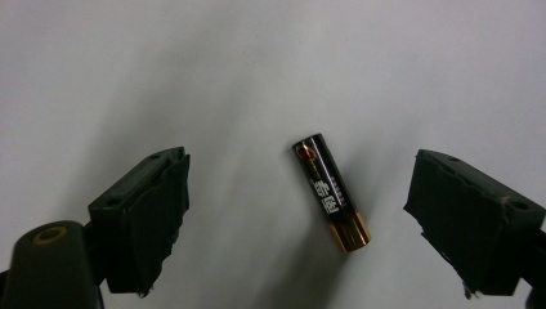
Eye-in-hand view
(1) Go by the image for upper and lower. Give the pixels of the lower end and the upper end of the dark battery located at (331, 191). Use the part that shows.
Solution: (358, 248) and (306, 138)
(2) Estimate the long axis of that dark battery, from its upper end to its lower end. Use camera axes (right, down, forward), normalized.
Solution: [0.42, 0.91, -0.06]
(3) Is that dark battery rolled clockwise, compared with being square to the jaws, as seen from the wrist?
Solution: no
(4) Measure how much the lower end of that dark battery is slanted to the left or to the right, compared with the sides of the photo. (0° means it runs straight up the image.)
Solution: right by 25°
